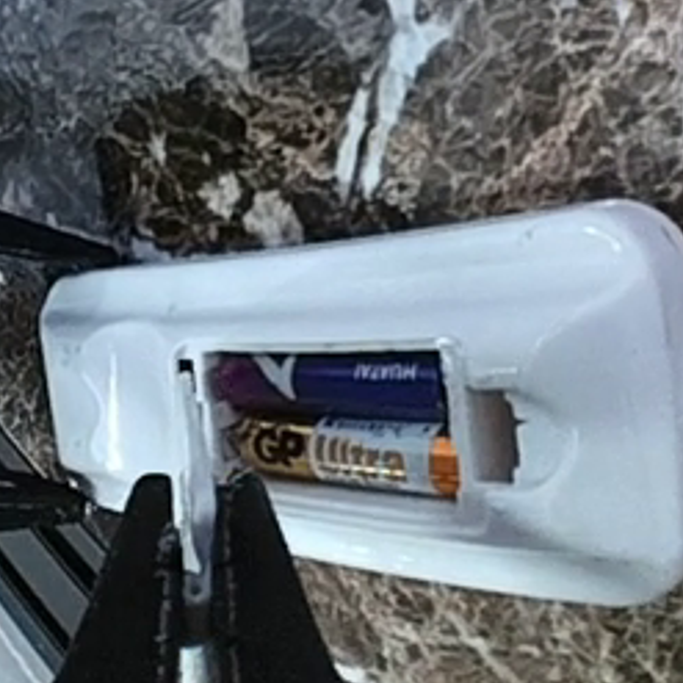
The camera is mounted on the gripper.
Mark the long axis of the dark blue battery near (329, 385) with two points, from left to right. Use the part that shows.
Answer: (210, 383) and (447, 383)
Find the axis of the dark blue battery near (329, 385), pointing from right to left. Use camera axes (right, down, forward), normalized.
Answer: x=-0.76, y=0.03, z=0.65
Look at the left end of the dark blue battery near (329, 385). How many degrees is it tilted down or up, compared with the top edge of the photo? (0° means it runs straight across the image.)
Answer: 0°.
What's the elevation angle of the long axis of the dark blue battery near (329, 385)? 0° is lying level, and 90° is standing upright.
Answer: 2°.
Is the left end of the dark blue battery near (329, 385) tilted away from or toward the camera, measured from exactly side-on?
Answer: Away from the camera.
